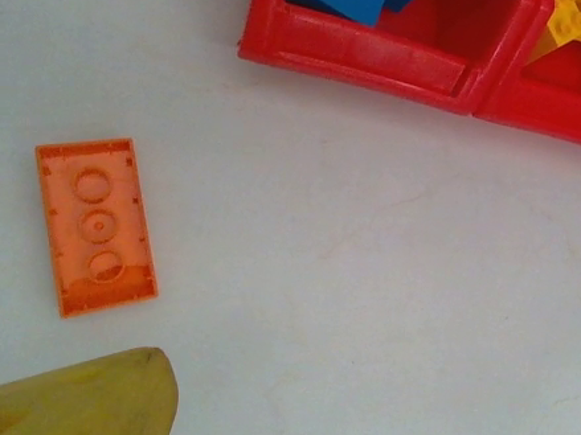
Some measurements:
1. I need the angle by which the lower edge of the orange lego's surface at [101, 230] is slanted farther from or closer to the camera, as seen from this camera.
6 degrees closer
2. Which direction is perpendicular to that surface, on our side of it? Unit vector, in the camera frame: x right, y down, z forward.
[0.31, -0.13, -0.94]
